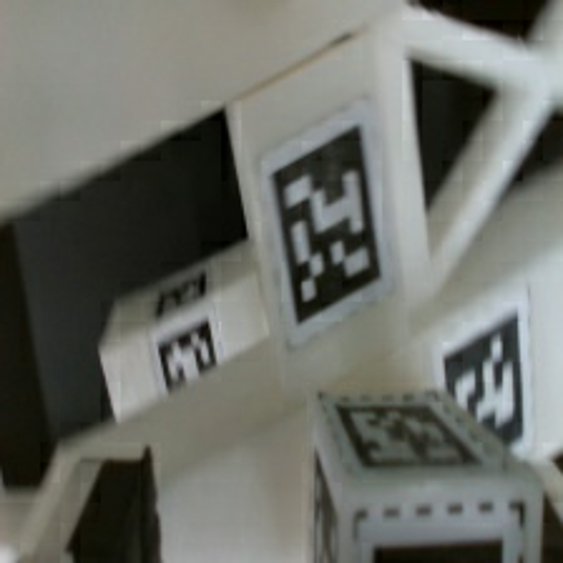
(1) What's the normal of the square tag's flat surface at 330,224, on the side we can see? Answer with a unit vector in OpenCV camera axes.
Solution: [0.05, 0.33, -0.94]
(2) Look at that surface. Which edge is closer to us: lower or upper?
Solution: Upper
